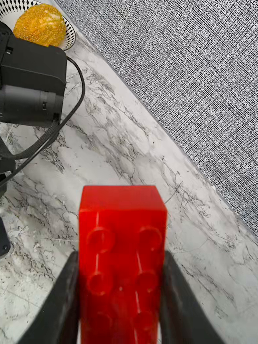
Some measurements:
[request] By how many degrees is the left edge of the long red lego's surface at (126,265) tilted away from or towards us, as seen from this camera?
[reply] 7° towards us
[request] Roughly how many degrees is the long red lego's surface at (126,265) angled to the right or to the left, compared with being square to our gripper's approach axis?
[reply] 5° to the right
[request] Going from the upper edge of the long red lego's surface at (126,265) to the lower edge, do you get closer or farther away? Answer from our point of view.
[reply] farther away
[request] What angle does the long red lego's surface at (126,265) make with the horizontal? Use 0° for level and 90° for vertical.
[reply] 48°
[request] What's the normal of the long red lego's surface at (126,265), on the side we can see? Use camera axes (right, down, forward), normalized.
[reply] x=0.11, y=0.23, z=-0.97
